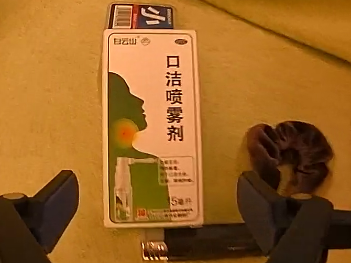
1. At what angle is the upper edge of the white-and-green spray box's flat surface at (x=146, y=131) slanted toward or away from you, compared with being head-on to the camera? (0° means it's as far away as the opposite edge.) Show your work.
Normal (right, down, forward): (0.16, -0.13, -0.98)
Result: Away from me by 7°.
